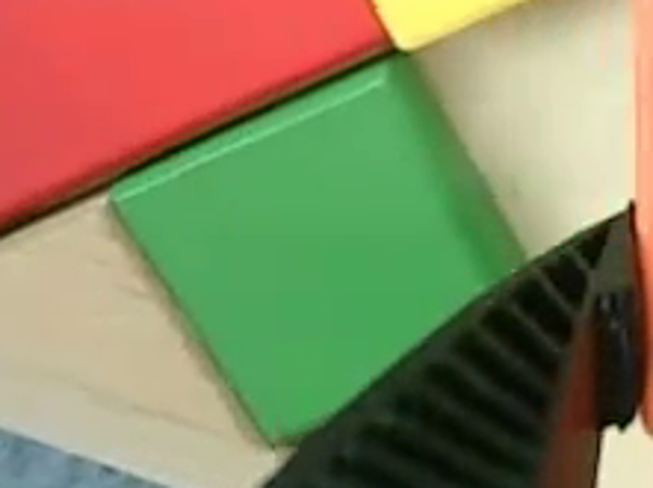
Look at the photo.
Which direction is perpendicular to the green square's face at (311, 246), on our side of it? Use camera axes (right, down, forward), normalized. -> x=-0.36, y=0.46, z=-0.81
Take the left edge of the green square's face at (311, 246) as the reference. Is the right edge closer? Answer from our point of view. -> Yes
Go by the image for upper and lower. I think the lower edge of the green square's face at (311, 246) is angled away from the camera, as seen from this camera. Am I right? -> Yes
